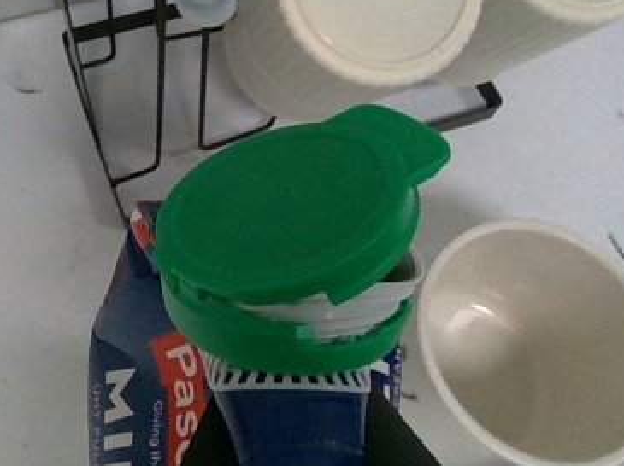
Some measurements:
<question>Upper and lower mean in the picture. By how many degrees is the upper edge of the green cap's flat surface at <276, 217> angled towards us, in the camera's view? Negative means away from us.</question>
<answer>-44</answer>
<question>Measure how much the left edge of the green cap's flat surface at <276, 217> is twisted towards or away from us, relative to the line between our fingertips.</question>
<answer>away by 19 degrees</answer>
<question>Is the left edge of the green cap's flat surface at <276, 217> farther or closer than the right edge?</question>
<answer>farther</answer>
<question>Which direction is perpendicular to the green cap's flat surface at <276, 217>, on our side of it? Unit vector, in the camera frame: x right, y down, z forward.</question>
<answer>(-0.20, -0.66, -0.72)</answer>
